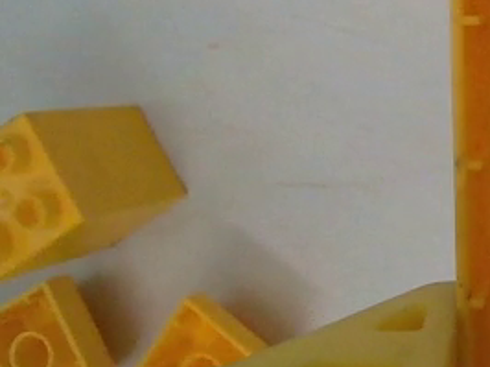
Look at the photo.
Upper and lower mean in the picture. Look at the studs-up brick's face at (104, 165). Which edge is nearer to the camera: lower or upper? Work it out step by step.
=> Normal (right, down, forward): x=0.70, y=-0.48, z=-0.54
Result: the lower edge
